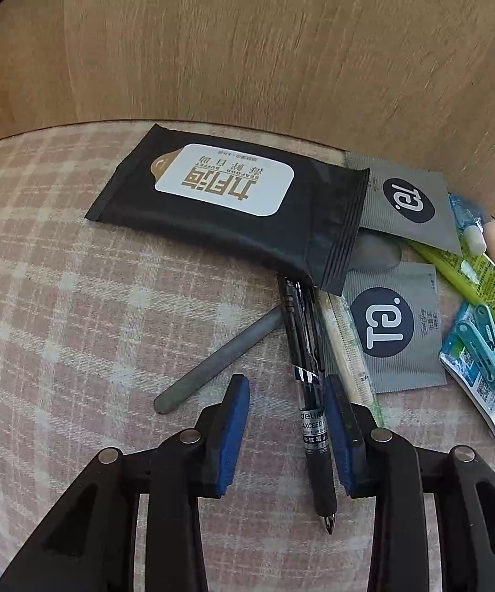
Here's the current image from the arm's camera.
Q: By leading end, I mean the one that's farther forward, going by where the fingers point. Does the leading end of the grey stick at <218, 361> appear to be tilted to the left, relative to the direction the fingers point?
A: no
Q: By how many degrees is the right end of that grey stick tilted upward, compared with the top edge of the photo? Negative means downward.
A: 38
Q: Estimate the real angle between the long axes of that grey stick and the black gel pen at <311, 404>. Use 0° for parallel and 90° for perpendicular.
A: 59 deg
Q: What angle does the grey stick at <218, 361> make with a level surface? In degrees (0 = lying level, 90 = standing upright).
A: 1 deg
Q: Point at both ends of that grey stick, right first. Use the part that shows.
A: <282, 311> and <155, 410>
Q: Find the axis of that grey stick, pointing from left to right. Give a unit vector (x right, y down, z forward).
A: x=0.79, y=-0.58, z=0.18
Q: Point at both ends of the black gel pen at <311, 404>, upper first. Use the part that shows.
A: <293, 272> and <327, 533>
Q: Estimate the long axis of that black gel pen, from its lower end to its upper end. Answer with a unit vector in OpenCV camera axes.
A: x=-0.10, y=-0.97, z=0.23
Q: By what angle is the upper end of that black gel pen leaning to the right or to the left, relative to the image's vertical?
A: 7 deg left
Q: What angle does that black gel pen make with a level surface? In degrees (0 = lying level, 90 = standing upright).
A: 2 deg
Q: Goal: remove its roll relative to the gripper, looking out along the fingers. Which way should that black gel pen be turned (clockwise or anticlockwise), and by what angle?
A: turn it 9 deg clockwise
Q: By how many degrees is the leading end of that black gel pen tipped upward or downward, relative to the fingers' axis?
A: 65 deg up
